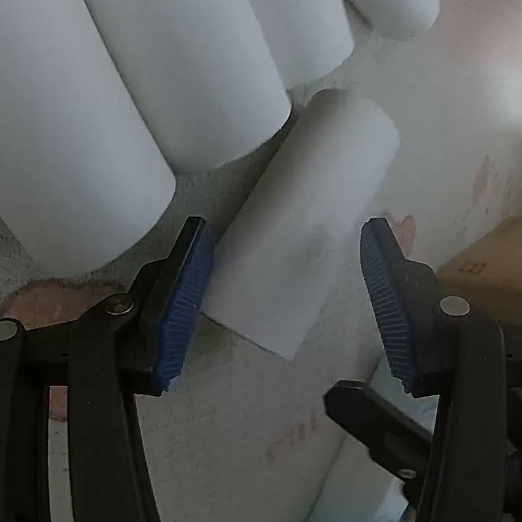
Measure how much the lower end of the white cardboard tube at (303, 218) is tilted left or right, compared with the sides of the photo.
28 deg left
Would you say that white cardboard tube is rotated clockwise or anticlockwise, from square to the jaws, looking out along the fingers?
clockwise
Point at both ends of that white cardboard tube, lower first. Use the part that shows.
(237, 336) and (365, 97)
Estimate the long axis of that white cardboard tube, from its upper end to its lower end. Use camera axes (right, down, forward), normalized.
[-0.49, 0.87, -0.06]
